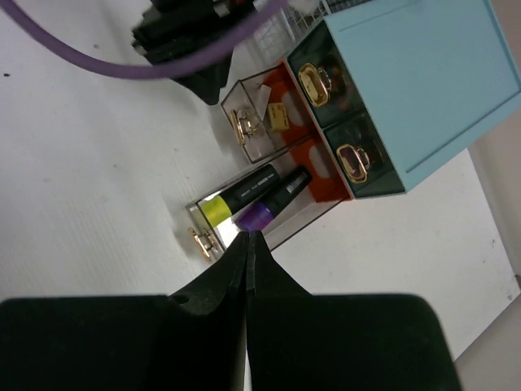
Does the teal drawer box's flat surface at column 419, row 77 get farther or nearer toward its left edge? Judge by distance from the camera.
Nearer
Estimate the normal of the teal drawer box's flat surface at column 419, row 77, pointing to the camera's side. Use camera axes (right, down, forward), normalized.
x=0.40, y=-0.10, z=-0.91
